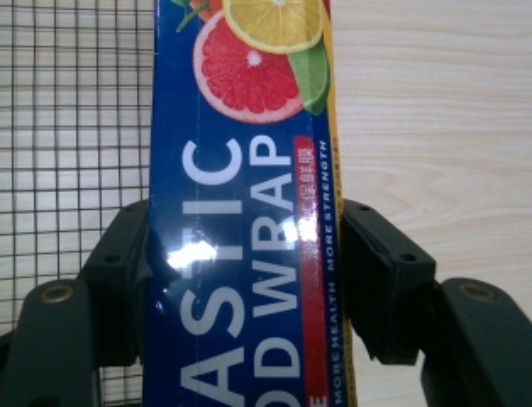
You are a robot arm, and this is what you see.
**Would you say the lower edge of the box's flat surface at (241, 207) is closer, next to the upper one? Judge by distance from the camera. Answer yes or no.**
Yes.

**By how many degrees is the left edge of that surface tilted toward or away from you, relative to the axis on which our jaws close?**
5 deg toward me.

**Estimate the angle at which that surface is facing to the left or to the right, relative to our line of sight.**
11 deg to the right.

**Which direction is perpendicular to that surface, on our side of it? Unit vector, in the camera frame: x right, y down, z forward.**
x=0.24, y=-0.24, z=-0.94

